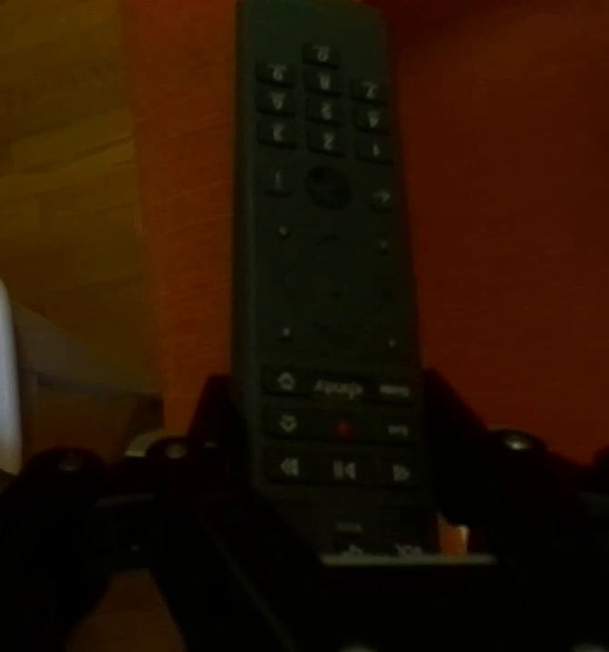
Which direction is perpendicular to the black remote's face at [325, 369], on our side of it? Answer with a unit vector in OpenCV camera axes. [0.29, -0.38, -0.88]
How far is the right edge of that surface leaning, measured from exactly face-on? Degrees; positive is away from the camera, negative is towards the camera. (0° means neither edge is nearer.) 20
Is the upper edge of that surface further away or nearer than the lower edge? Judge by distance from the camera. further away
